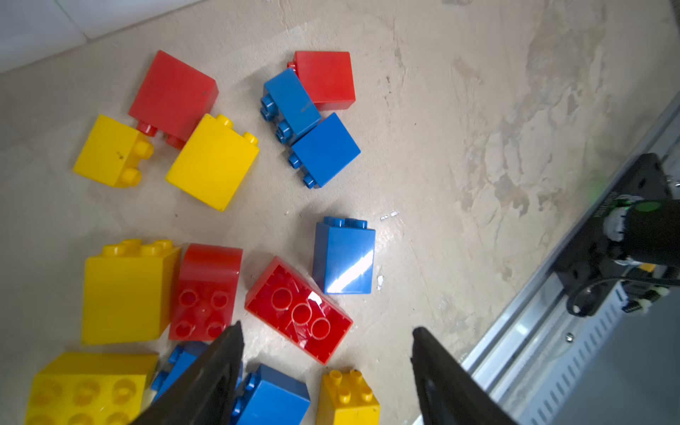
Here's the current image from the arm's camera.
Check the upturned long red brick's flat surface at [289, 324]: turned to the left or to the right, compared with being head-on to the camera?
To the right.

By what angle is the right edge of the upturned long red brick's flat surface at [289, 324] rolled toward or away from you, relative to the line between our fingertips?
21° away from me.

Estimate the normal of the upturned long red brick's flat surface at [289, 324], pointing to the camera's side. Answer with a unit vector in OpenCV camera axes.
(0.41, -0.10, -0.91)

